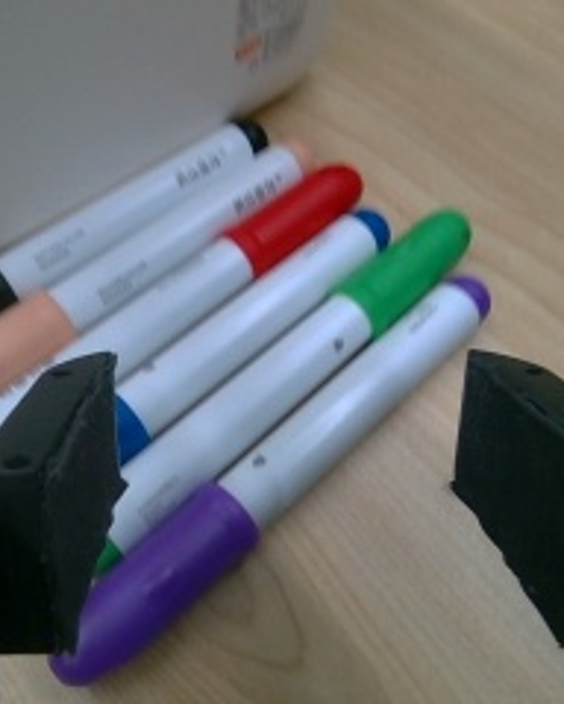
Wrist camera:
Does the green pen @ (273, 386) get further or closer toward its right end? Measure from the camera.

Further

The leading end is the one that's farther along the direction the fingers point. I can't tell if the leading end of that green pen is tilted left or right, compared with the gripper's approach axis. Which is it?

Right

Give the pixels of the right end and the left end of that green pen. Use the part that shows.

(466, 220) and (81, 550)

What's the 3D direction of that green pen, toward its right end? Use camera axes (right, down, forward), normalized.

[0.70, -0.59, 0.40]

